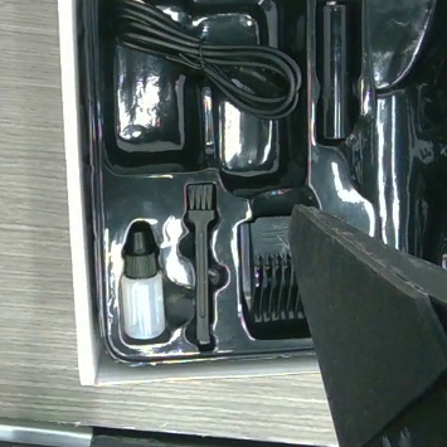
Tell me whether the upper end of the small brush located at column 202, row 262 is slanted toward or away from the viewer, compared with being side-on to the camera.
Toward the viewer.
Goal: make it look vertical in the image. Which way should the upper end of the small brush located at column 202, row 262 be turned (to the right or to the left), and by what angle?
Turn it to the right by 1°.
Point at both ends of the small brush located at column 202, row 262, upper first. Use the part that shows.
column 200, row 183 and column 203, row 346
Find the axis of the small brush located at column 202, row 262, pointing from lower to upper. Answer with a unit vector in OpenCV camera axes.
x=-0.01, y=-0.97, z=-0.22
